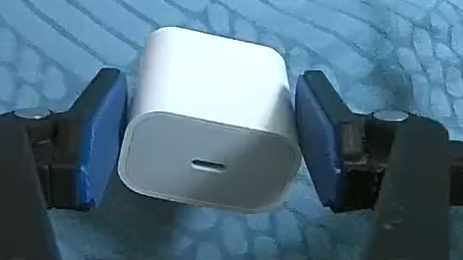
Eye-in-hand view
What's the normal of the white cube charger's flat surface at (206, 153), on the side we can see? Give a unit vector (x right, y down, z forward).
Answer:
(-0.03, 0.63, -0.77)
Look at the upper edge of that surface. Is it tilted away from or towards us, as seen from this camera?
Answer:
Towards us
